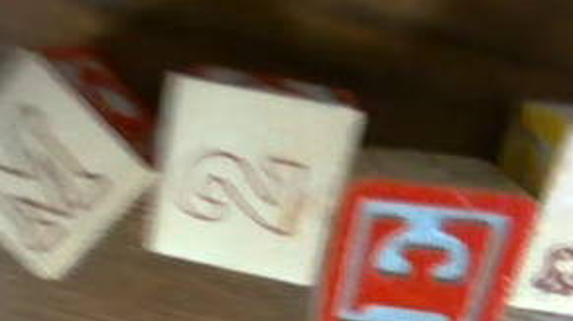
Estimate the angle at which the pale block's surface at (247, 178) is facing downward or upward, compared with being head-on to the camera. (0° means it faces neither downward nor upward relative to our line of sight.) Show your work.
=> Normal (right, down, forward): [-0.01, 0.18, -0.98]
Result: 12° down
